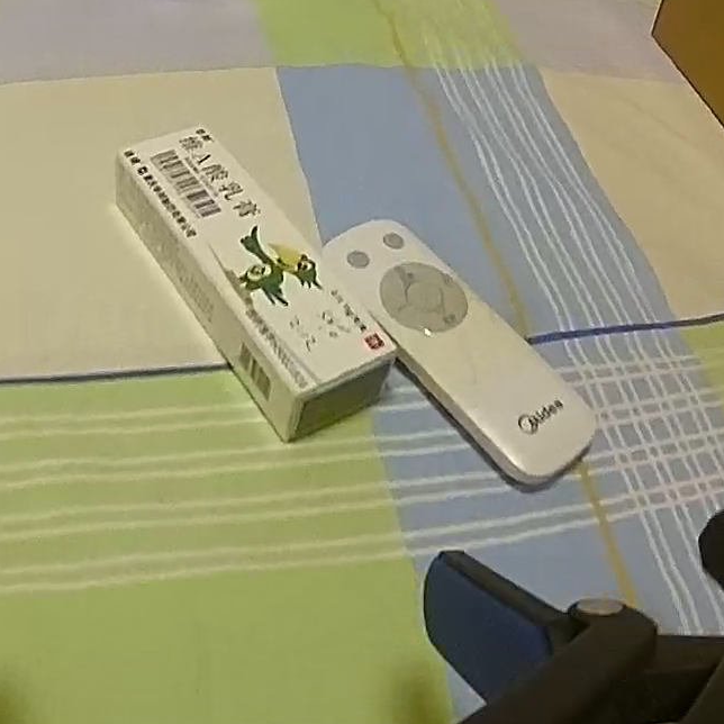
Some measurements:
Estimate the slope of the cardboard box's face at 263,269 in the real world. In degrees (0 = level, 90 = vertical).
1°
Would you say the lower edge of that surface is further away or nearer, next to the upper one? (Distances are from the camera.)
nearer
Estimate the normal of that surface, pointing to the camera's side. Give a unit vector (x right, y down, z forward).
(0.19, -0.59, -0.79)
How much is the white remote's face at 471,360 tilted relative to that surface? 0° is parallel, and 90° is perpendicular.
1°
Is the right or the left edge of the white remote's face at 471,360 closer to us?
left
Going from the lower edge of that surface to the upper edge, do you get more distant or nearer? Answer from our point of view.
more distant
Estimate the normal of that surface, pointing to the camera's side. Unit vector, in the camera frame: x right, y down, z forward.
(0.18, -0.58, -0.80)
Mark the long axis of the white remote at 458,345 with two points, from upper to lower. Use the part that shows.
346,223 and 565,470
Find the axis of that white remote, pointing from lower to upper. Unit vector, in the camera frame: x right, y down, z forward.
(-0.59, -0.71, 0.38)
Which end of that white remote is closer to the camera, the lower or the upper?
lower
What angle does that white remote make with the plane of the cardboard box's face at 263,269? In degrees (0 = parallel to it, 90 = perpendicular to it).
0°
